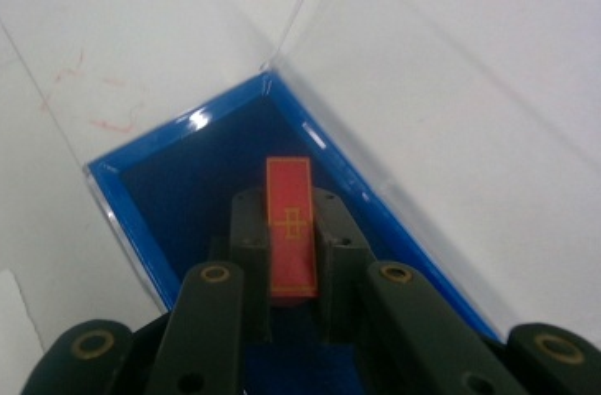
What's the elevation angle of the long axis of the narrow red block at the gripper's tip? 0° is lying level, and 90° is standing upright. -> 1°
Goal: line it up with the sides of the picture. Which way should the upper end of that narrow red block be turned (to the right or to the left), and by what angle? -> Turn it 1° to the right
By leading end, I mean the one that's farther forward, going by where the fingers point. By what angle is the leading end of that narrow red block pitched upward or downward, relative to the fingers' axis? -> 50° upward
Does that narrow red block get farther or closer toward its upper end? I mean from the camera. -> Farther
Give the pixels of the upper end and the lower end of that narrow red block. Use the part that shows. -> [289, 157] and [293, 305]
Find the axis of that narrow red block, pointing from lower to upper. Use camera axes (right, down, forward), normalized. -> [-0.03, -0.93, 0.37]
